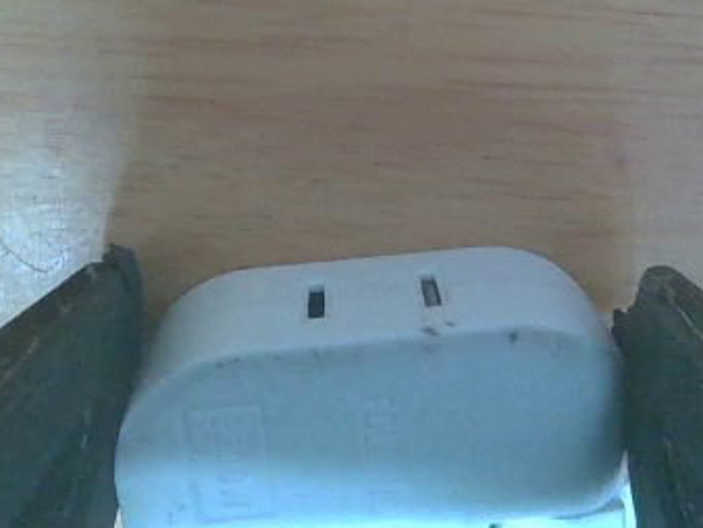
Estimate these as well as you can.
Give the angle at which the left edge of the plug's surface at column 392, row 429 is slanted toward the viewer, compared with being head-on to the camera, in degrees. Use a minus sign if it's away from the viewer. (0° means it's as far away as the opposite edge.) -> 6
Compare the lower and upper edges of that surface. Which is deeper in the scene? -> lower
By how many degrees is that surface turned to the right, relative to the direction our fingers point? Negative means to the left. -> 5
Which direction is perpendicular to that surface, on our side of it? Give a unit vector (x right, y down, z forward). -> x=0.04, y=0.42, z=-0.91
